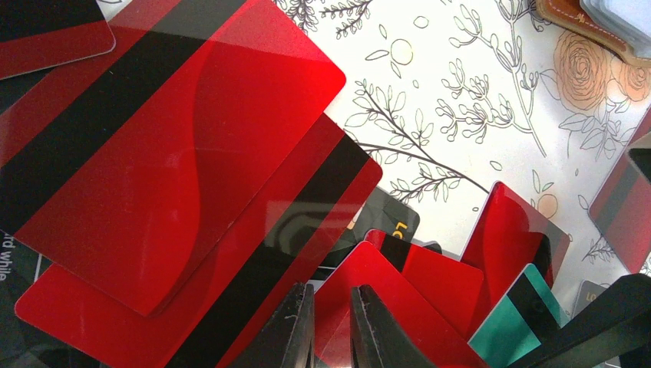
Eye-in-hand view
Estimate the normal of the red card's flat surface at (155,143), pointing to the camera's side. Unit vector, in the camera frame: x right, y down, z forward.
x=0.37, y=0.00, z=-0.93
